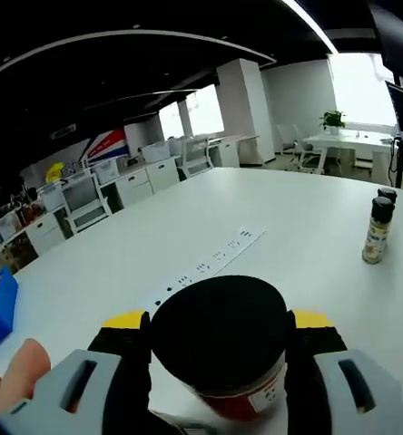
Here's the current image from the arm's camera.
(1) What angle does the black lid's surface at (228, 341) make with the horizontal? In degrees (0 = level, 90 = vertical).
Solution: 9°
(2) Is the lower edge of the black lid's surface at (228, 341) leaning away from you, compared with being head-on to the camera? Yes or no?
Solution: No
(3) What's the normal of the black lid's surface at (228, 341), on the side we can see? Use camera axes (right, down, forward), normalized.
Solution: [-0.14, -0.83, -0.53]
